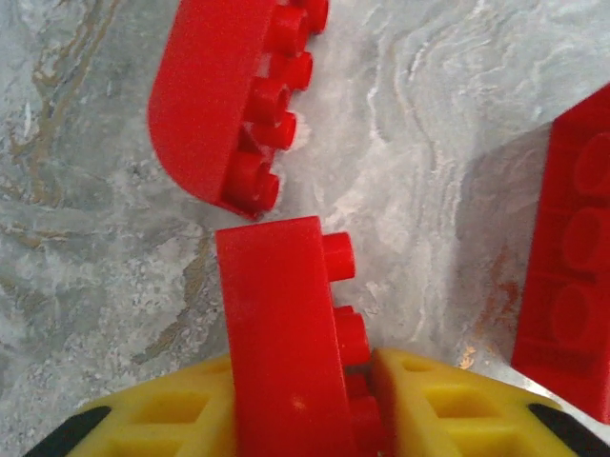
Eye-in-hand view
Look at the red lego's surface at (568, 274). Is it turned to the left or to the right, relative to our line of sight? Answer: left
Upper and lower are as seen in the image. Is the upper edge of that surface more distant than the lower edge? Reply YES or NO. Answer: YES
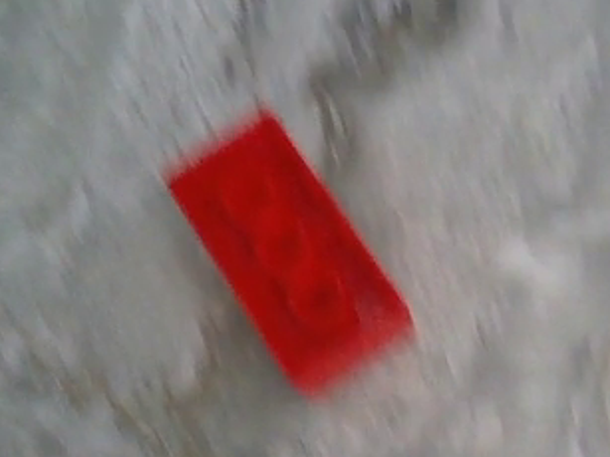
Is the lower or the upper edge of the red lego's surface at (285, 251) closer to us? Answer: lower
